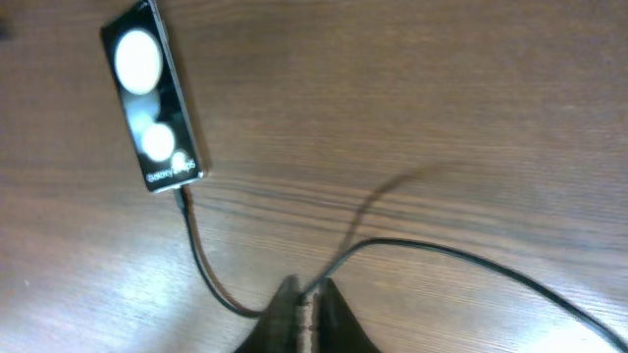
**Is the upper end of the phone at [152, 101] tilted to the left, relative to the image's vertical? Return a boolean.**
true

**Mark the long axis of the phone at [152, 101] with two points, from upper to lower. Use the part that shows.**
[121, 1] and [178, 186]

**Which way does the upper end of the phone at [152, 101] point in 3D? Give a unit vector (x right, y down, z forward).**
(-0.29, -0.96, -0.04)

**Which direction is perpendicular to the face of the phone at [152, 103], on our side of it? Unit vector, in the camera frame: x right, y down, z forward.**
(-0.36, 0.15, -0.92)

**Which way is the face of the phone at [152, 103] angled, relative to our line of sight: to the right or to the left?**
left

